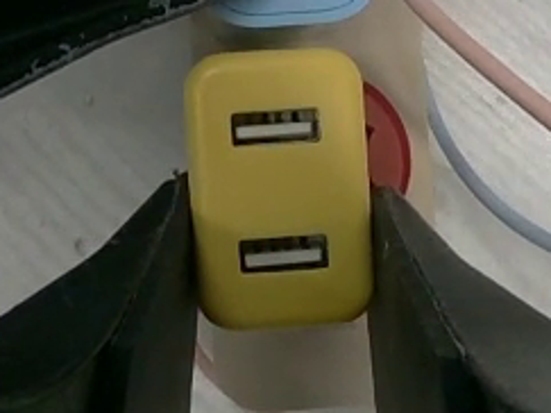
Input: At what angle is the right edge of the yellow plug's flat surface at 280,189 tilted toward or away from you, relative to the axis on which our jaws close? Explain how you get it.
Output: Normal (right, down, forward): [0.01, 0.16, -0.99]
Line between the fingertips: [1.00, 0.00, -0.02]
Result: 2 degrees away
